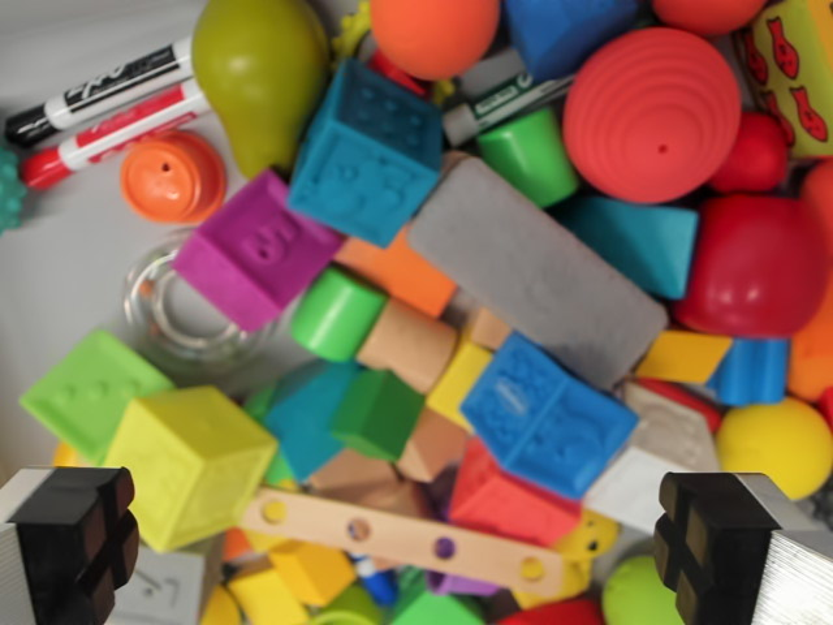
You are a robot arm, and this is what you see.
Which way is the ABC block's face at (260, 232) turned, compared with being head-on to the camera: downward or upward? upward
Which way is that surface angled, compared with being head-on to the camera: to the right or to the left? to the right
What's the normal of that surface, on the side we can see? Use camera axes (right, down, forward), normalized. [0.49, -0.16, -0.86]
